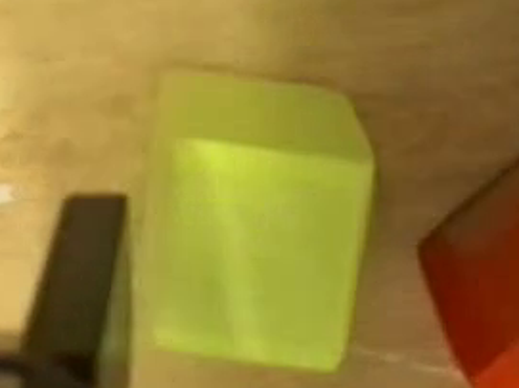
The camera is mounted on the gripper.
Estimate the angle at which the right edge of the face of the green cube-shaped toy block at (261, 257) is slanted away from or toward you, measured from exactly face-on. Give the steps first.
Normal (right, down, forward): x=-0.04, y=0.39, z=-0.92
Result: 3° toward me.
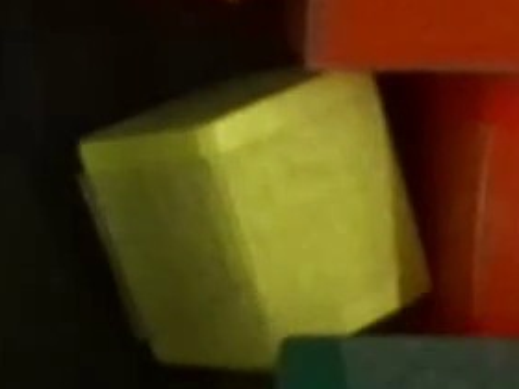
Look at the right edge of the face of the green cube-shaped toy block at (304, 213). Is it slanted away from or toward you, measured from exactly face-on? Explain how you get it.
Normal (right, down, forward): x=0.46, y=0.13, z=-0.88
Result: Away from me.
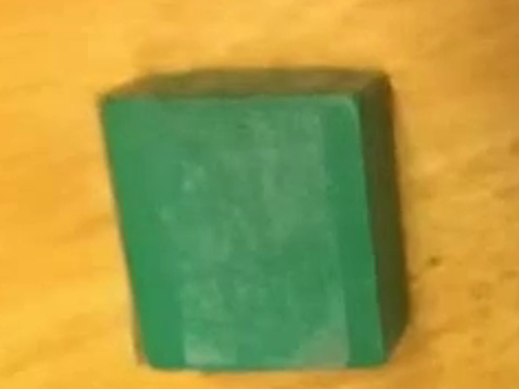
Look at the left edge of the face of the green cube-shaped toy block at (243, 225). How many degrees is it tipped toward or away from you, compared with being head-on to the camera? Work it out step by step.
Normal (right, down, forward): x=-0.22, y=0.19, z=-0.96
Result: 13° away from me.
